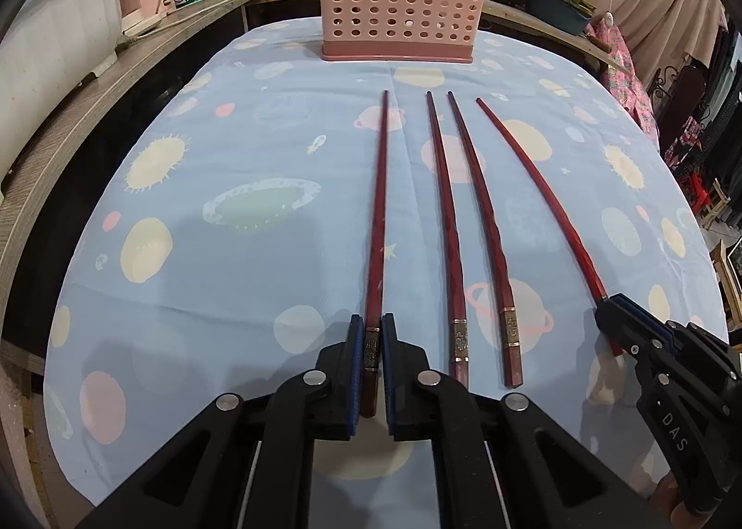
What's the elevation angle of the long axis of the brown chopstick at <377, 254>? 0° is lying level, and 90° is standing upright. 1 deg
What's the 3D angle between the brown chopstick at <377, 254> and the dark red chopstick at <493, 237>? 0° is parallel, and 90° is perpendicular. 2 deg
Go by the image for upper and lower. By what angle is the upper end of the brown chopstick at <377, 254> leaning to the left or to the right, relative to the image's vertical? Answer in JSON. {"direction": "right", "degrees": 3}
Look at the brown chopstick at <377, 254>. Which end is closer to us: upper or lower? lower
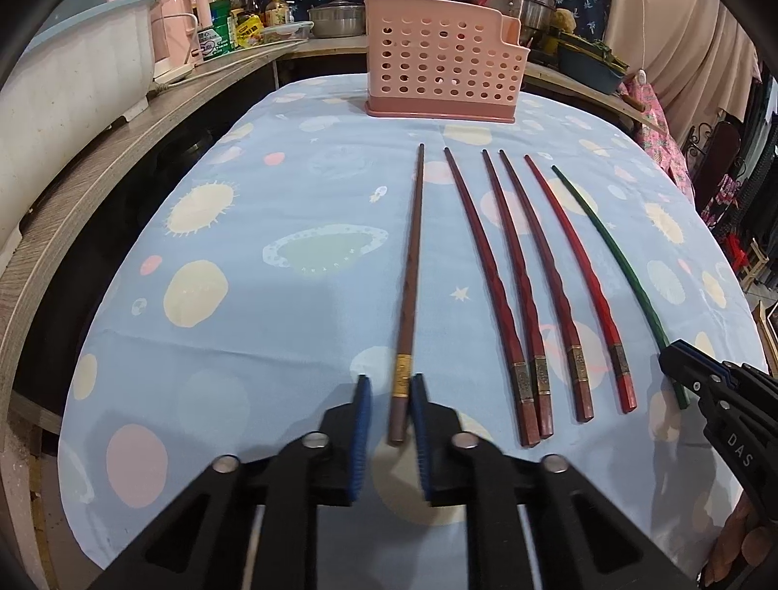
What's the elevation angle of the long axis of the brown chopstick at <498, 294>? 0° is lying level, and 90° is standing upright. 0 deg
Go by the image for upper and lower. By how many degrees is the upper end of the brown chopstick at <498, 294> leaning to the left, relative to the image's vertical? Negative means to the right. 16
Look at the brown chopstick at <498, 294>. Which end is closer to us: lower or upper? lower
